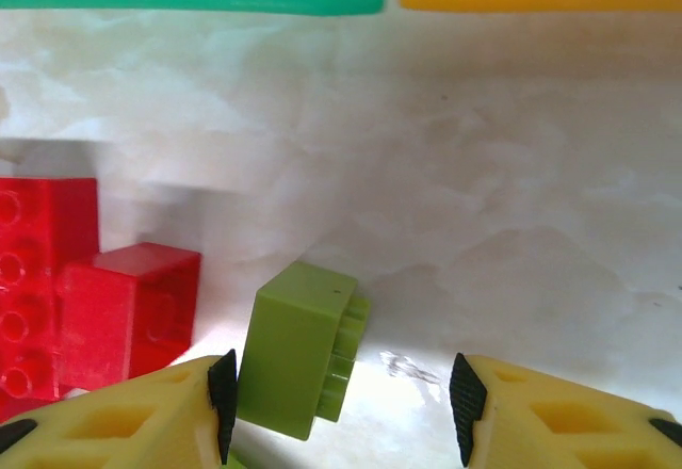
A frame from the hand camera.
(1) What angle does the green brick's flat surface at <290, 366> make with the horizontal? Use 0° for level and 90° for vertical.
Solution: 6°
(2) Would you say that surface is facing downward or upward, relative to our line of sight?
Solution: Downward
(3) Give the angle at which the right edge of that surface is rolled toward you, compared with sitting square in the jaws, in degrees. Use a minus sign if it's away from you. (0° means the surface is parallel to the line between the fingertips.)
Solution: 4
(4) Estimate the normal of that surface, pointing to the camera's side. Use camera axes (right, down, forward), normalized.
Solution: x=-0.06, y=0.13, z=-0.99
